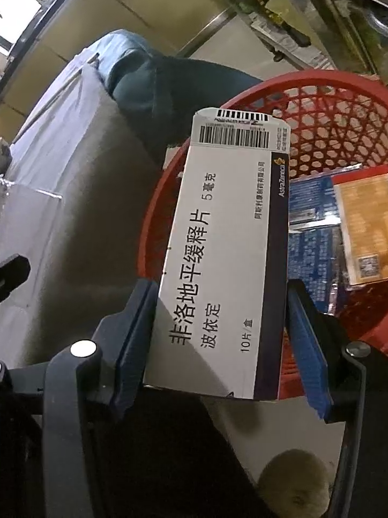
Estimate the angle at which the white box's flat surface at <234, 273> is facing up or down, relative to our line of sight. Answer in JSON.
{"direction": "up", "degrees": 18}
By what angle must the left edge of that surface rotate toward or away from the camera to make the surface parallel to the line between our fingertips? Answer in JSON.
{"turn": "toward", "degrees": 4}
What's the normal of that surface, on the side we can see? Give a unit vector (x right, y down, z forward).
x=-0.12, y=-0.35, z=-0.93
